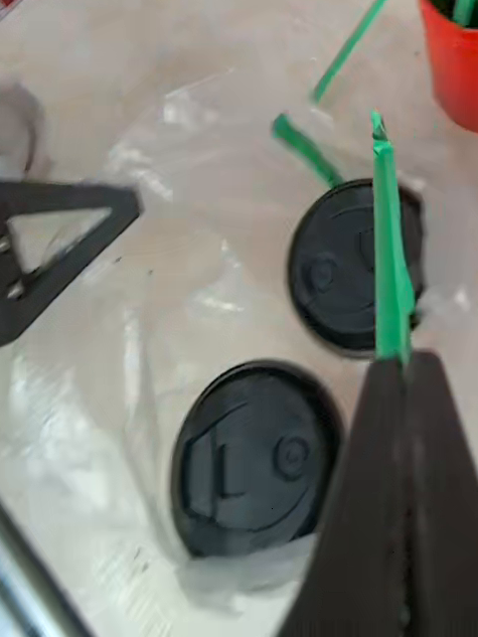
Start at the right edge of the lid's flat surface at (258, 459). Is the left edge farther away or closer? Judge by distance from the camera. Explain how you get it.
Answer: Normal (right, down, forward): (-0.29, -0.24, -0.93)
Result: Farther away
